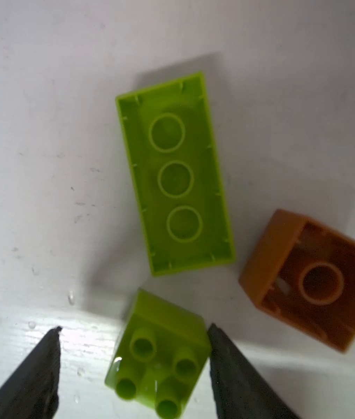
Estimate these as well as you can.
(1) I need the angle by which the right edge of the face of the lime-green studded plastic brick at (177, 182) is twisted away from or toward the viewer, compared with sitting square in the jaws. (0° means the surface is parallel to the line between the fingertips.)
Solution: Toward by 7°.
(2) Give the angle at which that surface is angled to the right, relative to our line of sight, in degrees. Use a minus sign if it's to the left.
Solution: 4
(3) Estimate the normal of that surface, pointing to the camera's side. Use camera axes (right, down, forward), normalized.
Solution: (0.06, 0.14, -0.99)
